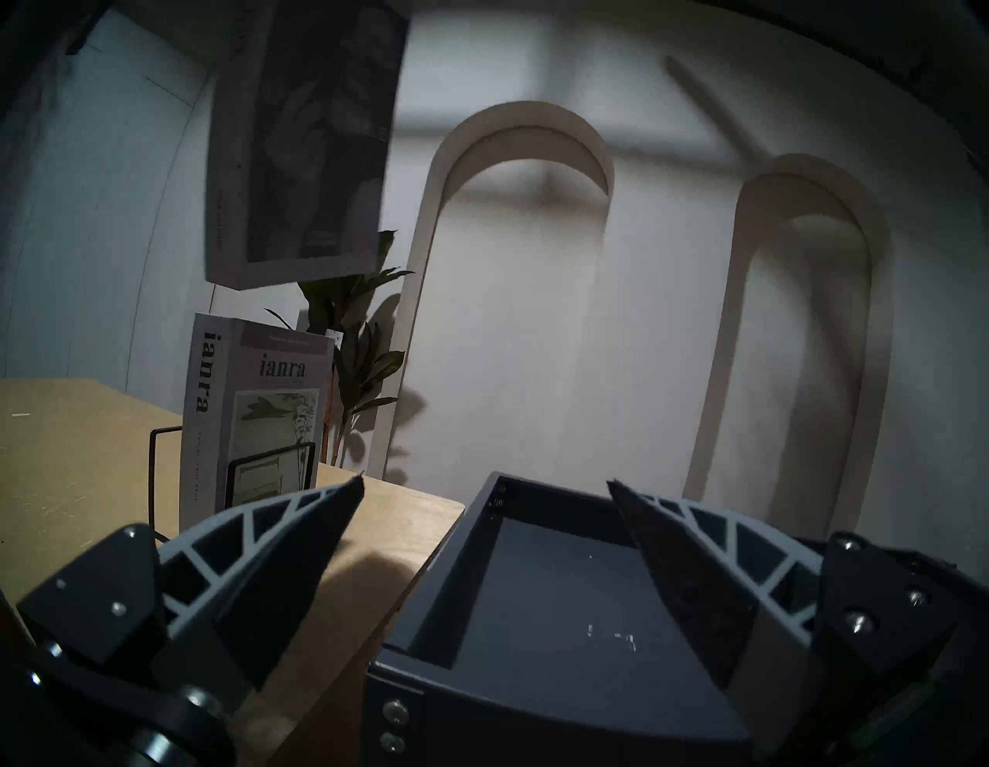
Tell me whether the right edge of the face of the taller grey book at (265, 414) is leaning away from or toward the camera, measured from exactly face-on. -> away from the camera
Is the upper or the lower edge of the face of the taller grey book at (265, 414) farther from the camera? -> the lower edge
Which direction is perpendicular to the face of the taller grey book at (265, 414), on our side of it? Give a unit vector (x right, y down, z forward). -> [0.97, 0.16, -0.15]
